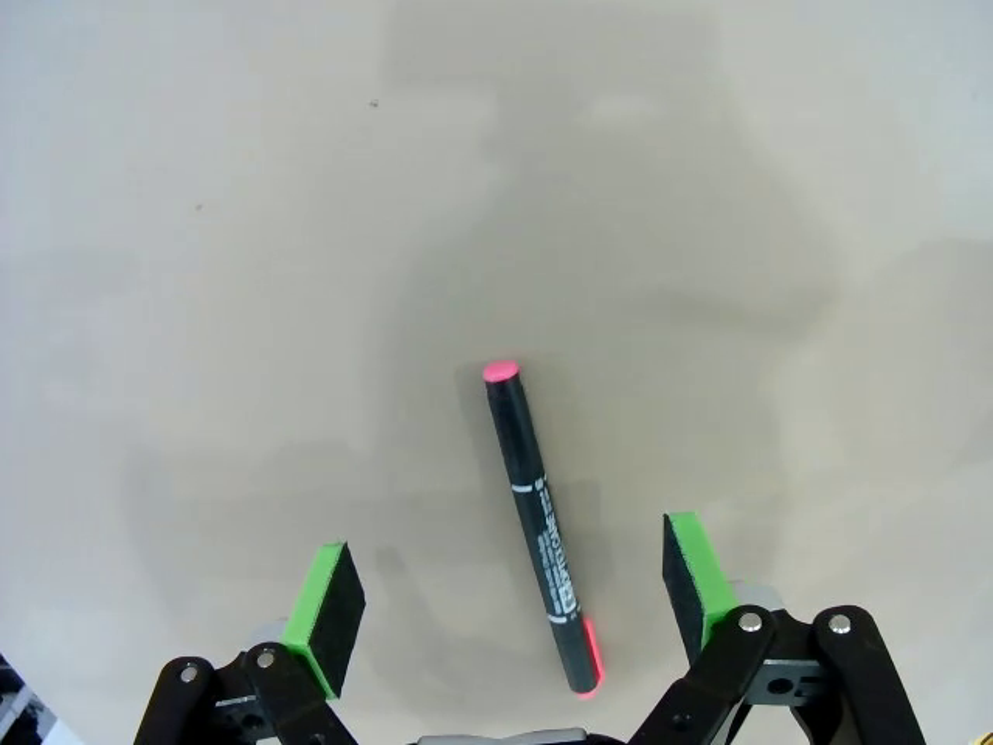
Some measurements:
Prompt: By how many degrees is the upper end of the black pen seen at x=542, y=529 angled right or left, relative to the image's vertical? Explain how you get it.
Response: Ends: upper x=494, y=362; lower x=589, y=697
Result: Left by 16 deg.

